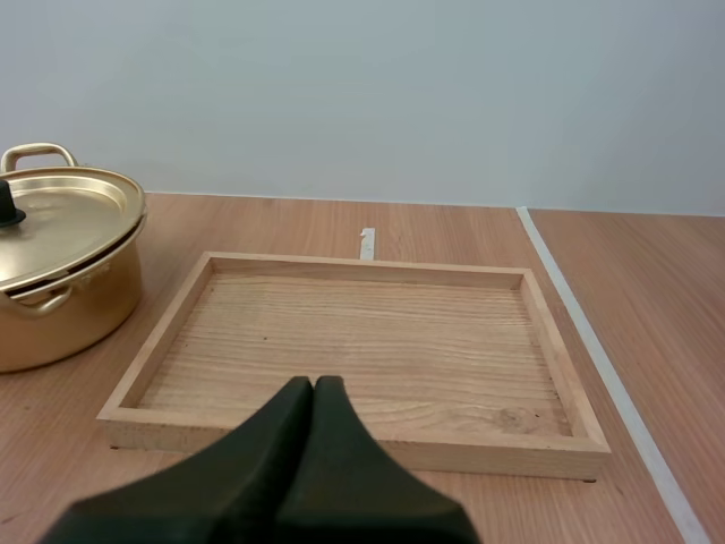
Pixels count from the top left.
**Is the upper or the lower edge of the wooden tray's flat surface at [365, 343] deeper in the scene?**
upper

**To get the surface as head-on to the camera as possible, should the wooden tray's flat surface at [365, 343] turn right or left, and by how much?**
turn it 2 deg left

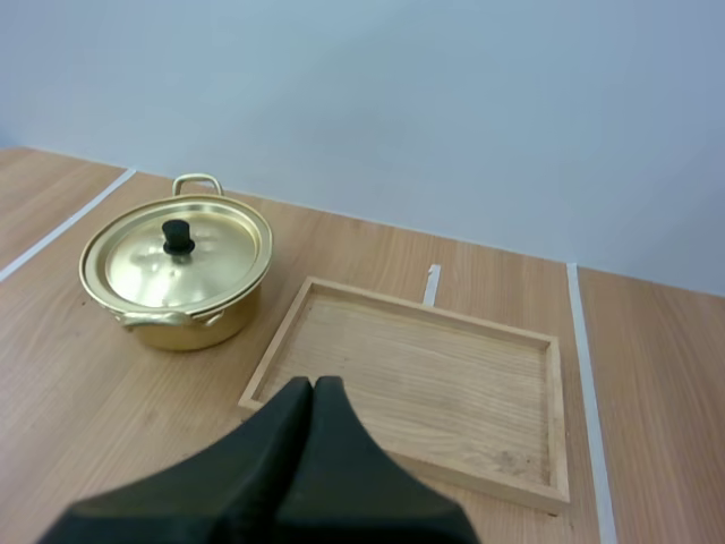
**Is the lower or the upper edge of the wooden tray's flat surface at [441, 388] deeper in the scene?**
upper

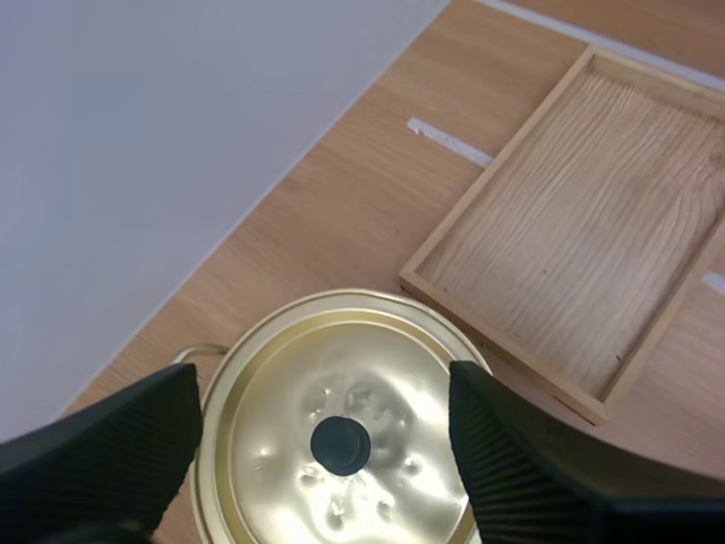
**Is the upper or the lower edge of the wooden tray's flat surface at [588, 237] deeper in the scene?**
upper

